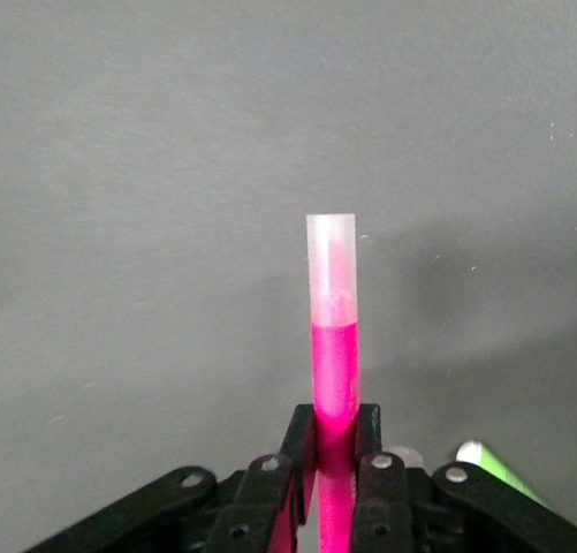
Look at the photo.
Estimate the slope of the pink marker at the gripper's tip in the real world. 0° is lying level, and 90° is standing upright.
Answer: 2 degrees
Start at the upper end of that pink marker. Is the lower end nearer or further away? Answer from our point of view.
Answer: Further away
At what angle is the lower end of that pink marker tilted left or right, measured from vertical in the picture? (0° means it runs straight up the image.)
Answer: Right by 1 degree
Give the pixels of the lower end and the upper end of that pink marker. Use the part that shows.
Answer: (338,552) and (332,214)
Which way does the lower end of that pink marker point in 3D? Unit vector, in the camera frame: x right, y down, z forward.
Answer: x=0.03, y=0.99, z=0.14
